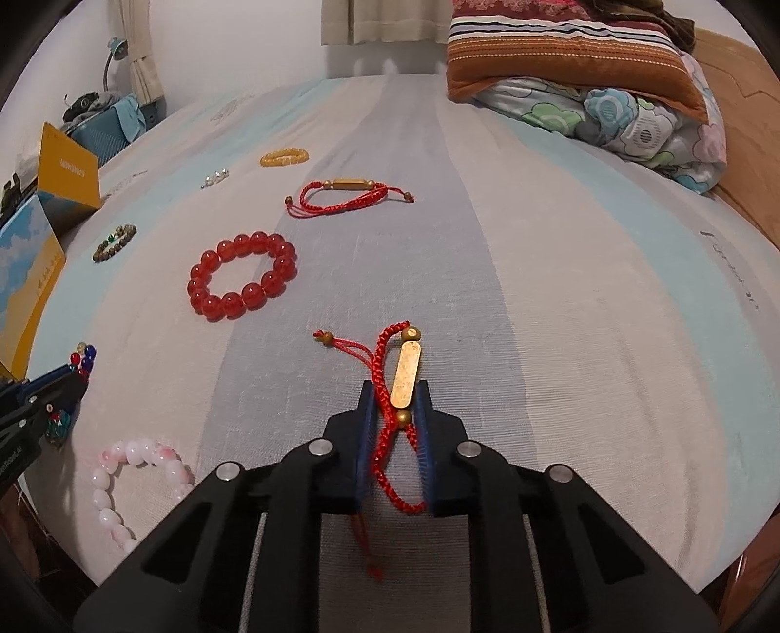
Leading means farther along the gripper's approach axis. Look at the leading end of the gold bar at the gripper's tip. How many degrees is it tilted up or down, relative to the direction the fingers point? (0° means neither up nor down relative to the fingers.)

up by 42°

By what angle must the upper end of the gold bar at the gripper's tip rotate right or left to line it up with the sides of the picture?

turn it left by 12°

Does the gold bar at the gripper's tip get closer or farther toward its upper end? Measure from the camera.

farther

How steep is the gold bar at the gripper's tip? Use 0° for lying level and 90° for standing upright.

6°

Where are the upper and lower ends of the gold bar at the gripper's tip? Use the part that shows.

(412,340) and (398,408)

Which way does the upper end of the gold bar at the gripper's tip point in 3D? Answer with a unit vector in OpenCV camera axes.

(0.21, -0.81, 0.54)

